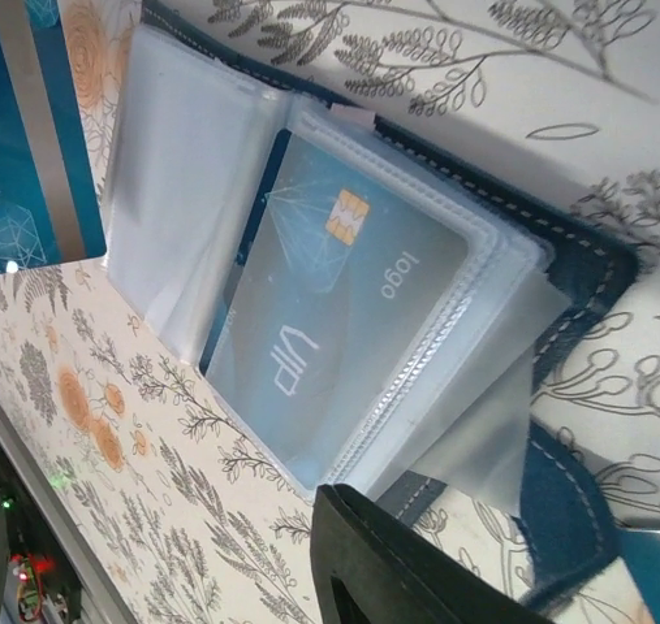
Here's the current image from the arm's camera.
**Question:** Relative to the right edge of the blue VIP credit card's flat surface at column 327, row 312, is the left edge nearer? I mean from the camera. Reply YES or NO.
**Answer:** NO

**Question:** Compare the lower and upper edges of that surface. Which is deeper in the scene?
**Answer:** the lower edge

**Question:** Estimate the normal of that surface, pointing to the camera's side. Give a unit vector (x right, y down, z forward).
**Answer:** x=-0.62, y=0.23, z=-0.75

